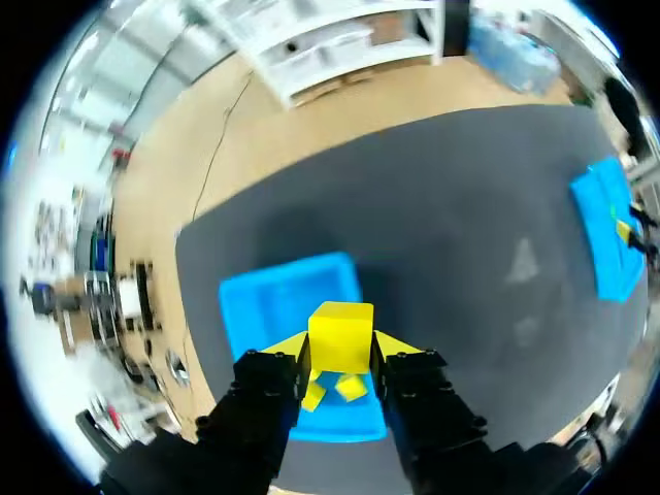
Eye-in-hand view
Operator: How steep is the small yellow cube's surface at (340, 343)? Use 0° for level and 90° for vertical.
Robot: 8°
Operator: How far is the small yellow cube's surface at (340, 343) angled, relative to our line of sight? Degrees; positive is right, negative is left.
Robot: -7
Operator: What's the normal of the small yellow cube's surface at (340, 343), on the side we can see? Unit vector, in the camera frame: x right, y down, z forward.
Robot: [-0.17, -0.03, -0.99]
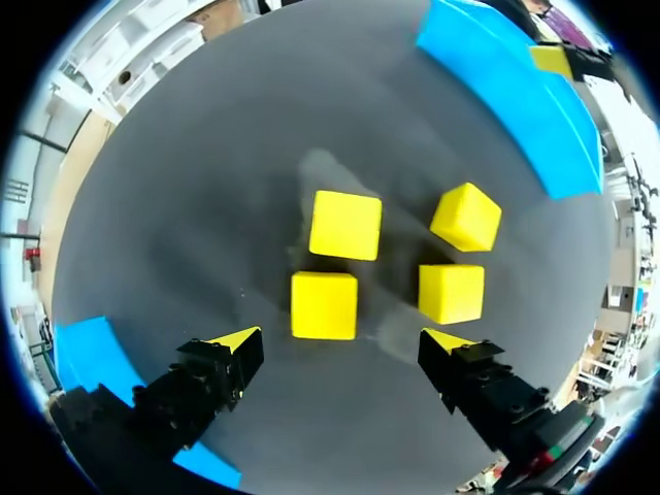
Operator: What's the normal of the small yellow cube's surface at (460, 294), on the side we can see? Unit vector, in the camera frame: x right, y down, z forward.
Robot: [0.02, -0.06, -1.00]
